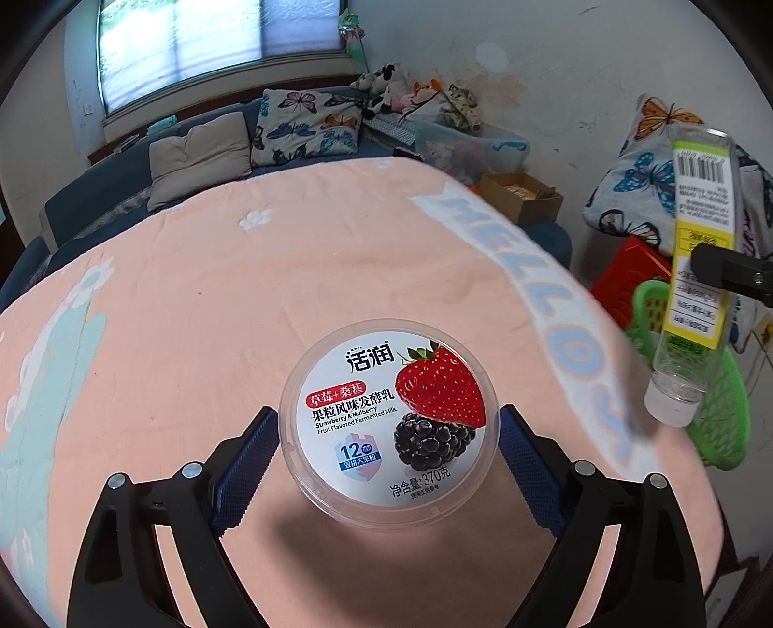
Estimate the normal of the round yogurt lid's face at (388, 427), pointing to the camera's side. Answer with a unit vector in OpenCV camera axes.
(0.03, -0.60, -0.80)

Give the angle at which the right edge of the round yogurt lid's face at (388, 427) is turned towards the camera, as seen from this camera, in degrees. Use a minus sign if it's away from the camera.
-2

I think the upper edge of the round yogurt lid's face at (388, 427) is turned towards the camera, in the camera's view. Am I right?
nope

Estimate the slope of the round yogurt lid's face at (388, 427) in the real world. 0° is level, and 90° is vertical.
5 deg

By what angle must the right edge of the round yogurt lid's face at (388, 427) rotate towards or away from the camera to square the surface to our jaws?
turn it 1 deg towards the camera

